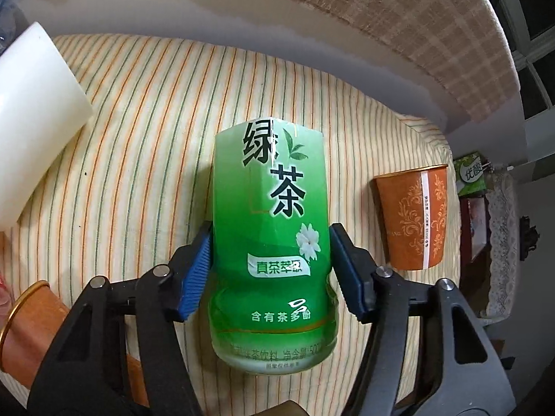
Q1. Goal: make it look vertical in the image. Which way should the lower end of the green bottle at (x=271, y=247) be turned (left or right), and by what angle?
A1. Turn it 1 degree left

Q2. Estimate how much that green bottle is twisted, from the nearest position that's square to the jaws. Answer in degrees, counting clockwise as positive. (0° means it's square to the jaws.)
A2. -1

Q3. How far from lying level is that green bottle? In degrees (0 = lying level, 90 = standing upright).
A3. 2 degrees

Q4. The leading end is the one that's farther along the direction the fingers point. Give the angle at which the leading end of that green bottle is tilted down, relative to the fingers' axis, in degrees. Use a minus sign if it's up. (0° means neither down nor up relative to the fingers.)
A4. -55

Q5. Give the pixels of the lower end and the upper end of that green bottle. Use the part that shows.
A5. (x=273, y=375) and (x=270, y=117)

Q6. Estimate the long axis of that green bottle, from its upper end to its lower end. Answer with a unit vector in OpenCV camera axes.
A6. (0.02, 0.98, -0.17)

